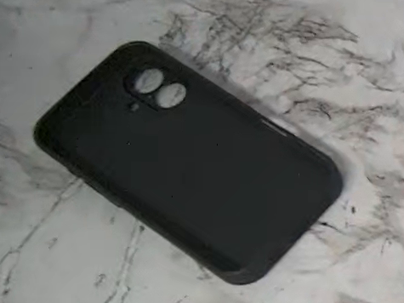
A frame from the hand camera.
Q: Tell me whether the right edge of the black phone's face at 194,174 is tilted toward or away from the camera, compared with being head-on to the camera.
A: Toward
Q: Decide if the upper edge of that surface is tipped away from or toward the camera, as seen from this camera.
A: Away
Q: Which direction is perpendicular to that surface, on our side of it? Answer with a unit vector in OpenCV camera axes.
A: x=-0.47, y=-0.61, z=-0.64
